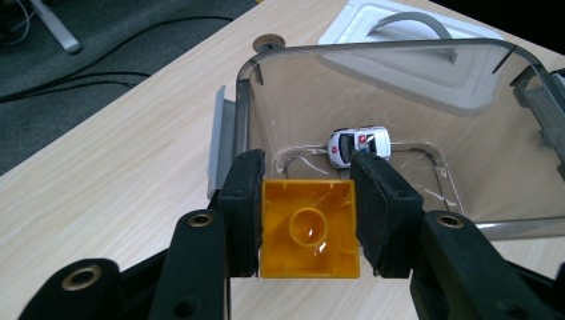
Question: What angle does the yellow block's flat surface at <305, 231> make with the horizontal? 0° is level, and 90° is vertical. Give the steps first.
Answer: Normal (right, down, forward): [0.04, -0.30, -0.95]
Up: [-0.04, -0.49, -0.87]
Result: 13 deg

